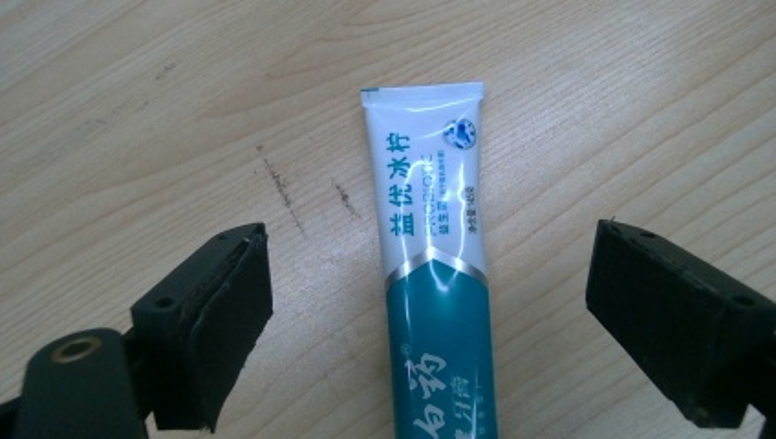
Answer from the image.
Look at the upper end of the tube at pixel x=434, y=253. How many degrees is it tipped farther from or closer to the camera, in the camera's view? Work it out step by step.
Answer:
Ends: upper x=420, y=82; lower x=449, y=438
Axis, lower to upper (right, down, forward): x=-0.05, y=-0.97, z=0.24
Result: 10 degrees farther from the camera
